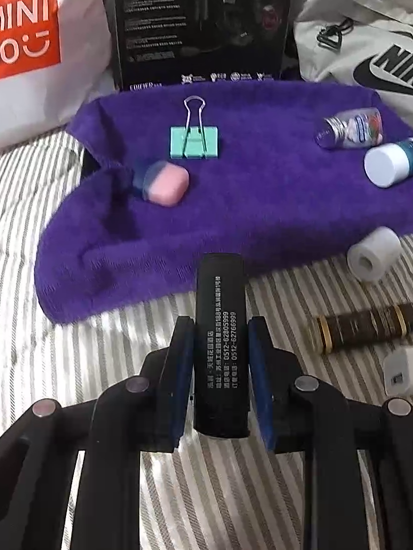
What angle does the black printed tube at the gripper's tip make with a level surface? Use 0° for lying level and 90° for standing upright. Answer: 2°
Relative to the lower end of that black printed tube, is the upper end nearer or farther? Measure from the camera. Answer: farther
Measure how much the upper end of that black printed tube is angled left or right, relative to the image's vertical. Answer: 0°
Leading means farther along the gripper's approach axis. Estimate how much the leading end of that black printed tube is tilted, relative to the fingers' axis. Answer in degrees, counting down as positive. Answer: -40
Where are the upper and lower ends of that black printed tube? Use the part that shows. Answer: (221, 253) and (221, 439)
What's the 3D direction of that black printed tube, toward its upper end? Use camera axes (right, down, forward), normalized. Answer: x=0.02, y=-0.87, z=0.49
